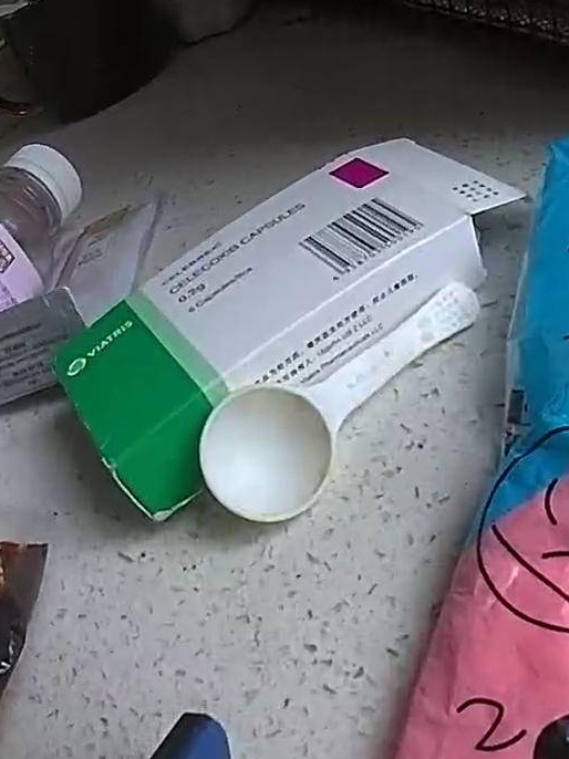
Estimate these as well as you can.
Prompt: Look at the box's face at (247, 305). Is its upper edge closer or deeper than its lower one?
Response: deeper

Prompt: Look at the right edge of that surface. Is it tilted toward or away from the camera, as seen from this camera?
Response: toward

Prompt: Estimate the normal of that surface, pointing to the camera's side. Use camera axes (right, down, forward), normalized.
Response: x=-0.32, y=-0.64, z=-0.70

